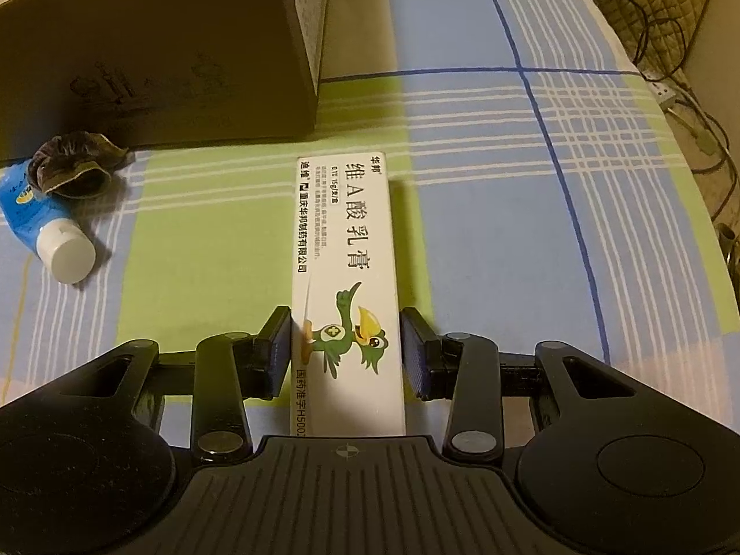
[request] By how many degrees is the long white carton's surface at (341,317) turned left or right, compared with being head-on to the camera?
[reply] left by 4°
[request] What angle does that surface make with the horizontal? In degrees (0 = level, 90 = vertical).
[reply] 5°
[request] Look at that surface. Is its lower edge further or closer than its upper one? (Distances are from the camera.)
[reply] closer
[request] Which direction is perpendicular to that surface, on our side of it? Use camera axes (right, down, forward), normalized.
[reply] (-0.01, -0.41, -0.91)
